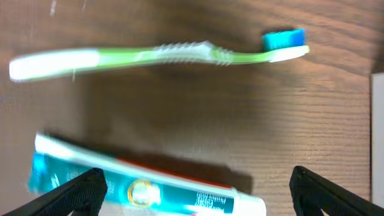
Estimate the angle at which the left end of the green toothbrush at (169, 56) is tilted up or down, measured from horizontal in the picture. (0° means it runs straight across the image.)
2° down.
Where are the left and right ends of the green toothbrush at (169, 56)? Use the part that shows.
(5, 63) and (309, 51)
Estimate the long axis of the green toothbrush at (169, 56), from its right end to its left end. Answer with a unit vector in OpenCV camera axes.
[-0.99, 0.07, -0.10]
